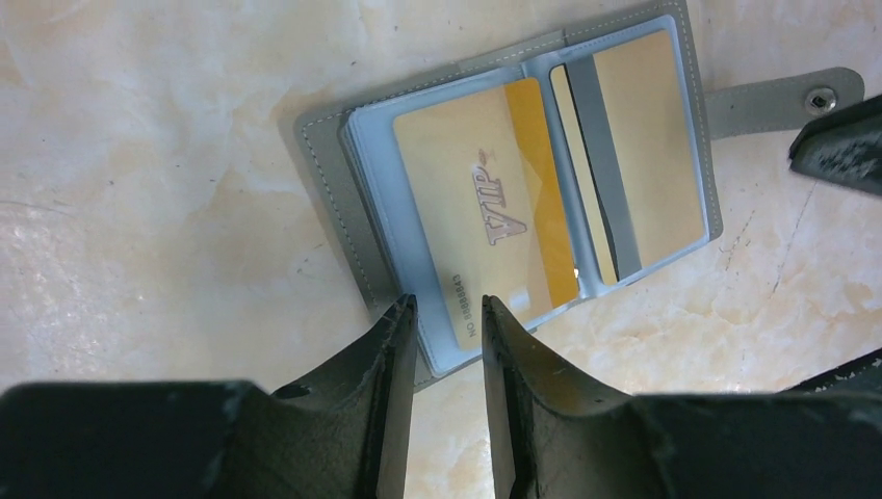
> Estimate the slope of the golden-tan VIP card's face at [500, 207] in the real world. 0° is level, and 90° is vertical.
0°
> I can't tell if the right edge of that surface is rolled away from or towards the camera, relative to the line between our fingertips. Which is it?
Away
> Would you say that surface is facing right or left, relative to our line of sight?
Right
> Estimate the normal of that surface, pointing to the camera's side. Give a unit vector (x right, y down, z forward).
[0.34, 0.18, -0.93]
